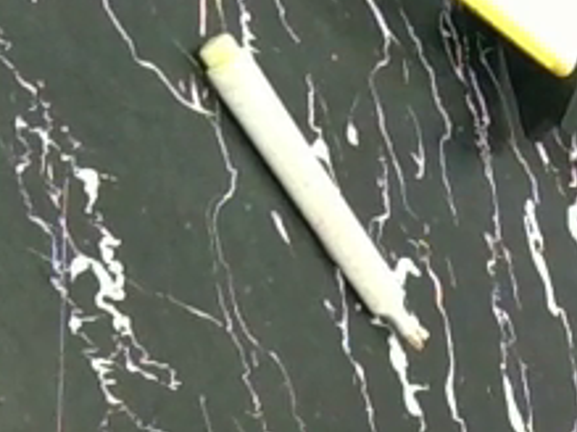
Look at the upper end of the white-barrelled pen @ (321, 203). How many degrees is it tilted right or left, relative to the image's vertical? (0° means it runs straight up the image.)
left by 34°
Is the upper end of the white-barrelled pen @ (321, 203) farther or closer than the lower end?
closer
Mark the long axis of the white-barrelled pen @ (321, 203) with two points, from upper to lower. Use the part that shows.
(211, 38) and (419, 349)
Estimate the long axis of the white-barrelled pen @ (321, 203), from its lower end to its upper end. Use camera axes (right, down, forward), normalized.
x=-0.54, y=-0.79, z=-0.28
